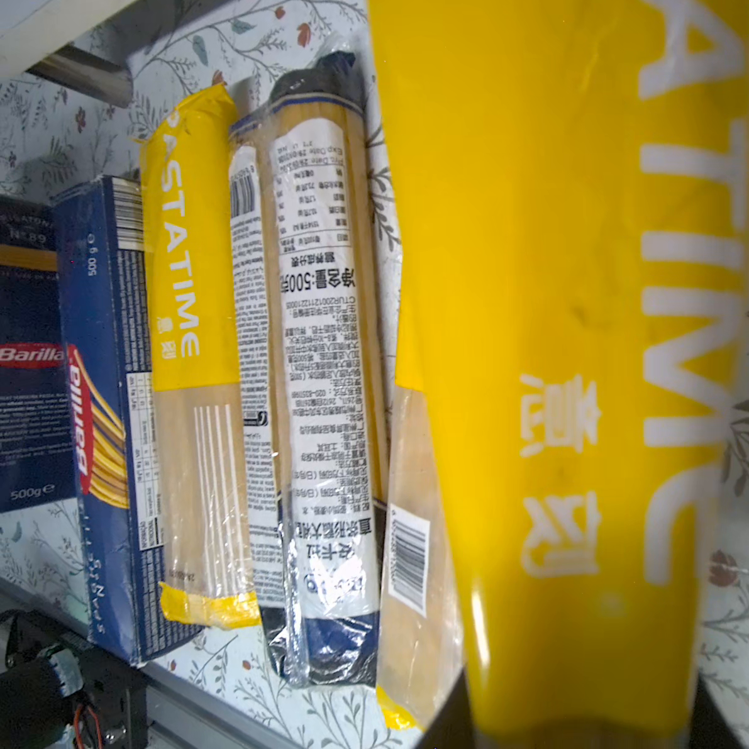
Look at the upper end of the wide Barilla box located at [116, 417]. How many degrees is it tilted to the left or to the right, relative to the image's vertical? to the left by 3 degrees
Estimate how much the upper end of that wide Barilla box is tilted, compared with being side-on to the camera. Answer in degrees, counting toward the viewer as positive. 3
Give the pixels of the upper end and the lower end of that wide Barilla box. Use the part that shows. [104, 175] and [130, 667]
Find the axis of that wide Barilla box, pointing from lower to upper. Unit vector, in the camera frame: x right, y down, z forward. x=-0.05, y=-1.00, z=0.00
